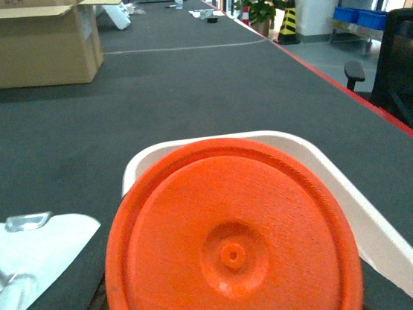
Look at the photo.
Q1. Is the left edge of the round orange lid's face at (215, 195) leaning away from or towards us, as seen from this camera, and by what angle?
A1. Towards us by 6°

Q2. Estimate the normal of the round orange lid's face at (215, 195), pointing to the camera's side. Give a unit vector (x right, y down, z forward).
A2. x=0.08, y=-0.12, z=-0.99

